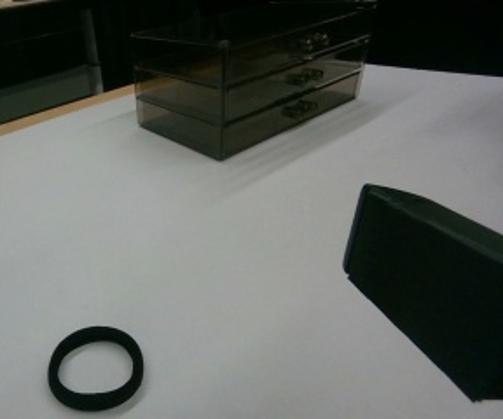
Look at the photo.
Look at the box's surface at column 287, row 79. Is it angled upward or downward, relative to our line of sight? Down.
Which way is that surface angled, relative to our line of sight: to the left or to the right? Right.
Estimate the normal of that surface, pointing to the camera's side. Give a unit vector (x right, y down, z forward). (0.76, 0.39, -0.52)
